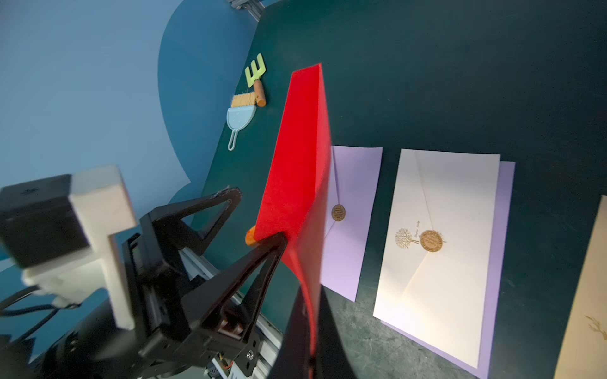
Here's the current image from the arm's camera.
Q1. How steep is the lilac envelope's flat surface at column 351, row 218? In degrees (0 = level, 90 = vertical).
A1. 0 degrees

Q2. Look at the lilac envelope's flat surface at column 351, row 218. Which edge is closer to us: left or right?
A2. Right

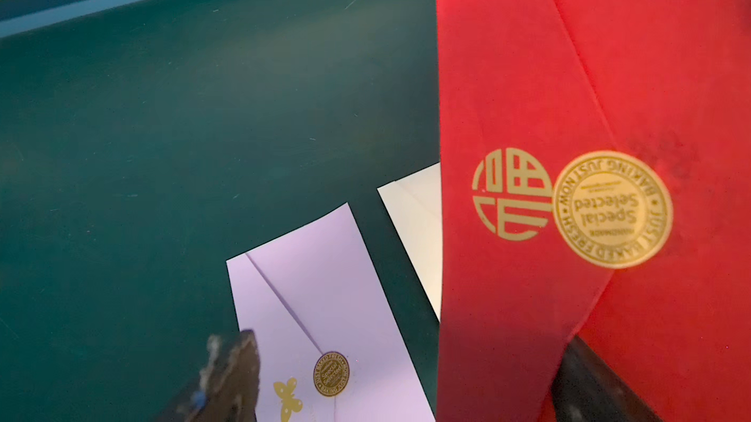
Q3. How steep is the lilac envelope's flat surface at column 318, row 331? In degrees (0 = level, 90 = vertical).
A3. 1 degree

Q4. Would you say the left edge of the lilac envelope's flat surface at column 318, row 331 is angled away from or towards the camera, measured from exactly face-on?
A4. Away

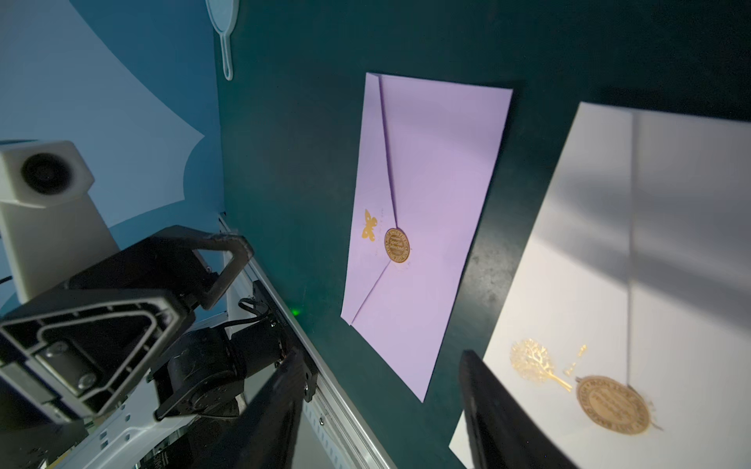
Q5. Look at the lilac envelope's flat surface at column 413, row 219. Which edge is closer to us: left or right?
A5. Right

